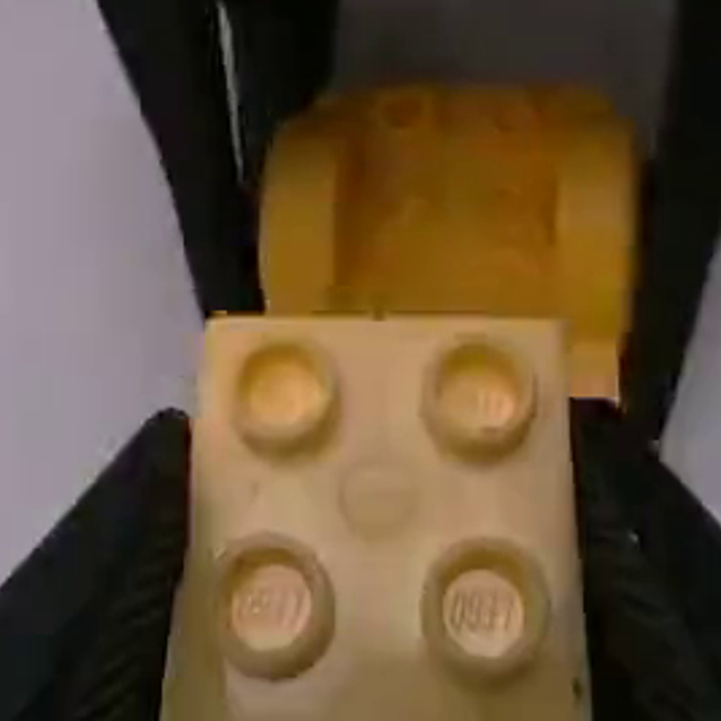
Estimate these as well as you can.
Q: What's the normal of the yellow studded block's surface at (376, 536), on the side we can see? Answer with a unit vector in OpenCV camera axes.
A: x=-0.04, y=-0.25, z=-0.97
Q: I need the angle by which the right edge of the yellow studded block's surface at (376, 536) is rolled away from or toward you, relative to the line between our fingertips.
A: 1° toward
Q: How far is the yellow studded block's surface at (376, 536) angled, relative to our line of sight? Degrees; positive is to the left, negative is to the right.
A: 2
